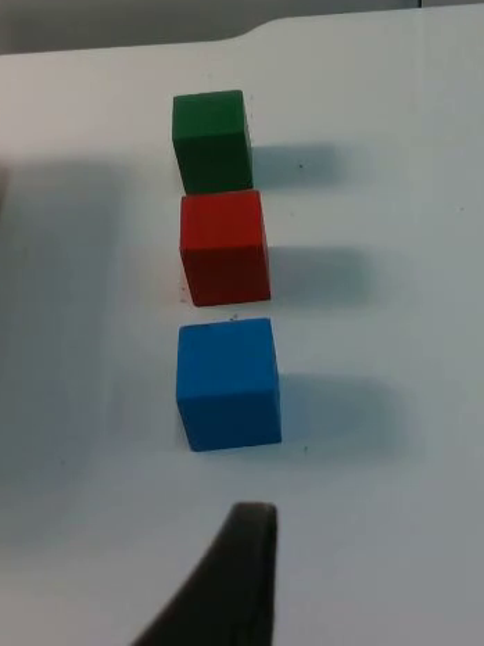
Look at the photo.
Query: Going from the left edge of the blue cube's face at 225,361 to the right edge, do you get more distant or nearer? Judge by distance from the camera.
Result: Nearer
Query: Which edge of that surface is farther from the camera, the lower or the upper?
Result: Upper
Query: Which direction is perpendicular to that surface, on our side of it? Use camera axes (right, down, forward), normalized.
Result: (-0.11, -0.62, -0.78)
